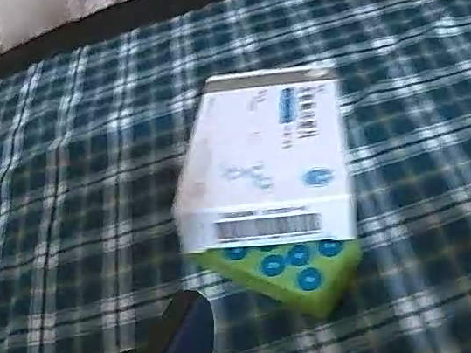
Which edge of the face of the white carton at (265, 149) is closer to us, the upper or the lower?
lower
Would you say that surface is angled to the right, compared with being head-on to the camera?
nope
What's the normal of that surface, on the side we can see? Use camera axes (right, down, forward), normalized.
(-0.17, -0.77, -0.61)
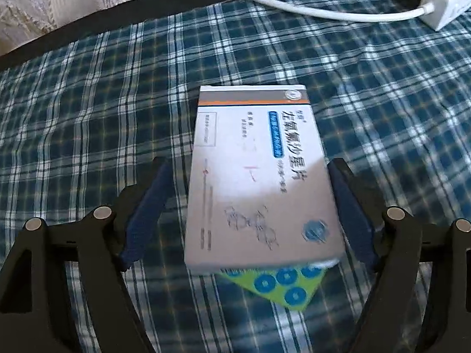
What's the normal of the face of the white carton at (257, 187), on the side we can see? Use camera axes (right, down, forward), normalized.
(0.00, -0.46, -0.89)
